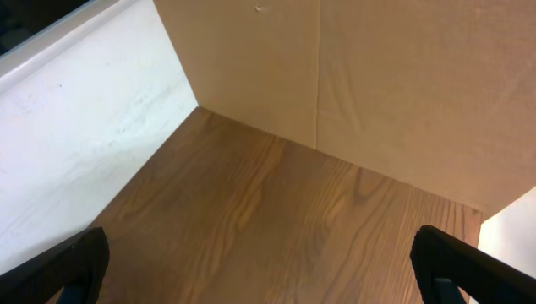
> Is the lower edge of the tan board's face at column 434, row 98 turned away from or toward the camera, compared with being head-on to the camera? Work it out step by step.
Normal (right, down, forward): x=-0.50, y=0.75, z=-0.44
Result: Away.
